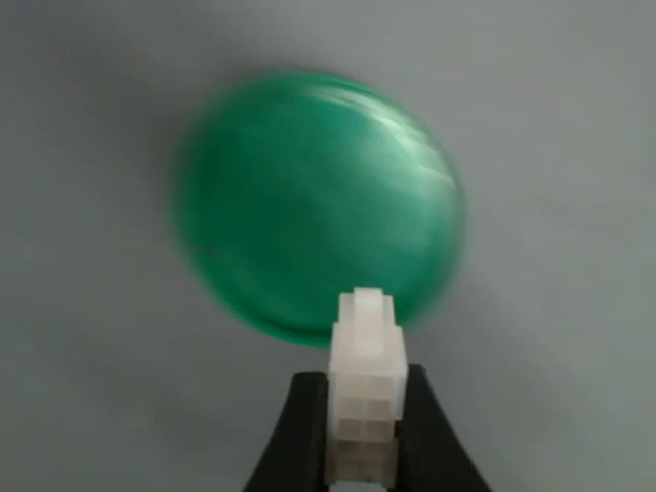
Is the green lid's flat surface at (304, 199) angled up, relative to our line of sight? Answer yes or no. No.
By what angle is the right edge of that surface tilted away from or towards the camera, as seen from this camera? Towards by 5 degrees.
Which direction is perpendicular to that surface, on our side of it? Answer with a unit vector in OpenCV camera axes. x=-0.05, y=0.35, z=-0.93
